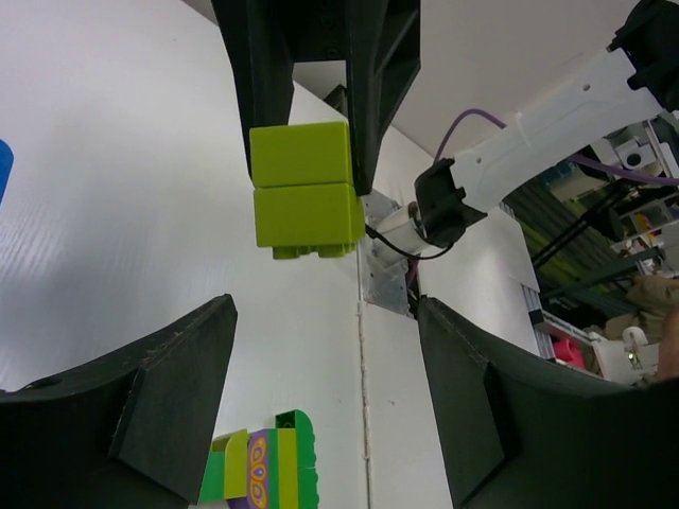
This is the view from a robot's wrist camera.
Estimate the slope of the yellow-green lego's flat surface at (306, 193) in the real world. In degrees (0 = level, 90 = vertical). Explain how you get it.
Normal (right, down, forward): x=-0.14, y=0.06, z=-0.99
Up: x=0.66, y=-0.41, z=-0.63
Result: 60 degrees

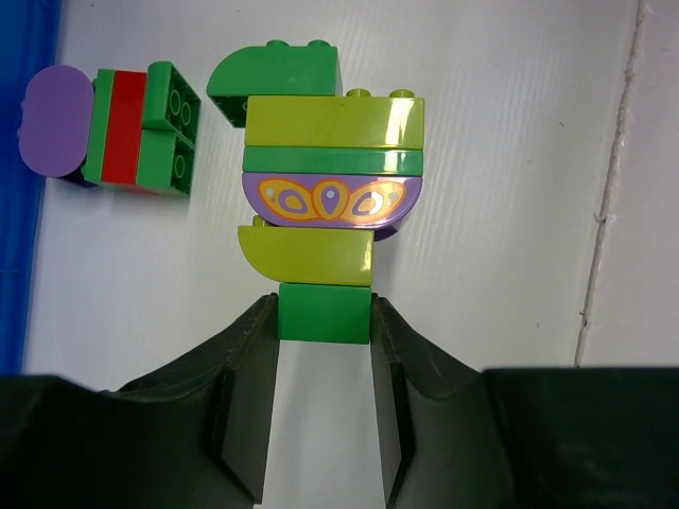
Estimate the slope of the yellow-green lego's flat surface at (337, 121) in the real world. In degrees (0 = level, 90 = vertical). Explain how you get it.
Normal (right, down, forward): x=-0.08, y=-0.09, z=-0.99
Up: x=-0.01, y=-0.06, z=-1.00
Result: 5 degrees

